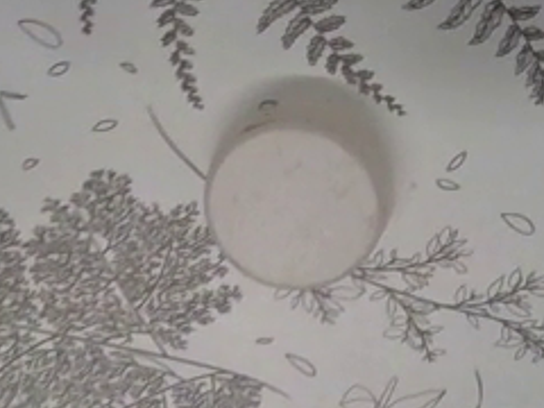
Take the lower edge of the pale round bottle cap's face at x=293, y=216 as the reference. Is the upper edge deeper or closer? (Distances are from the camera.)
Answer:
closer
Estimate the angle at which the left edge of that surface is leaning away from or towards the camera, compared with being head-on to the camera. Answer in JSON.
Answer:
{"direction": "away", "degrees": 6}
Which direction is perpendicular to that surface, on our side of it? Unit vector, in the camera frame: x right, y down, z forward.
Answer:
(-0.12, 0.37, -0.92)
